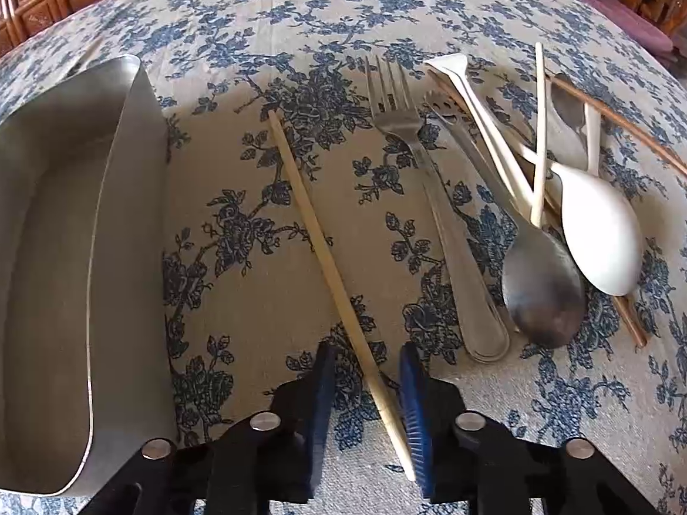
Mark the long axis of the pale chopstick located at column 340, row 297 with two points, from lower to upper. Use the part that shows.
column 417, row 479 and column 270, row 111
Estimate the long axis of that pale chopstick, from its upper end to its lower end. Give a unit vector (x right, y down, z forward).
[0.34, 0.81, -0.47]
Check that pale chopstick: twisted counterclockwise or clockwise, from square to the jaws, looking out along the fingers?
counterclockwise
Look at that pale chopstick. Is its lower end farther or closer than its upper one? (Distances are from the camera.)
closer
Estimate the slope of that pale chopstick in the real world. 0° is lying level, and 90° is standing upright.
1°
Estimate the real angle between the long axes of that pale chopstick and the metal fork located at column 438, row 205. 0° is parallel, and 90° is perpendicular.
9°
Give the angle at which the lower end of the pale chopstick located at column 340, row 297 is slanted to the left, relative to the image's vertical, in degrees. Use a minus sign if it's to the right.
-22
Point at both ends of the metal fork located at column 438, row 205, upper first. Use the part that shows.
column 371, row 55 and column 494, row 361
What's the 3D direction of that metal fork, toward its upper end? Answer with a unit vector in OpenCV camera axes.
[-0.19, -0.86, 0.47]
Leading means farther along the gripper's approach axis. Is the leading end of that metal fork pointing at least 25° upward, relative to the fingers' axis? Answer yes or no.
yes
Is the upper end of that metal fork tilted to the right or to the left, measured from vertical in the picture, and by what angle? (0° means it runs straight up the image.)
to the left by 22°
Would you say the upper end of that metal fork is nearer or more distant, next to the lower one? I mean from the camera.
more distant
